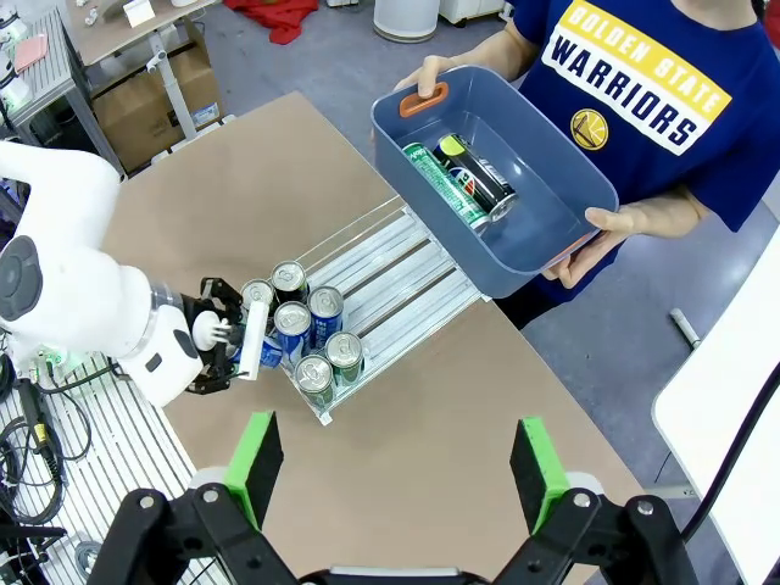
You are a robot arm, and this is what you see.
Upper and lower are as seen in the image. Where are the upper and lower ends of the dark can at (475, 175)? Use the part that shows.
(440, 140) and (509, 211)
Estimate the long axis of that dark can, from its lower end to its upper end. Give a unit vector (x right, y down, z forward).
(-0.63, -0.75, 0.19)
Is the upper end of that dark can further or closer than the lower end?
further
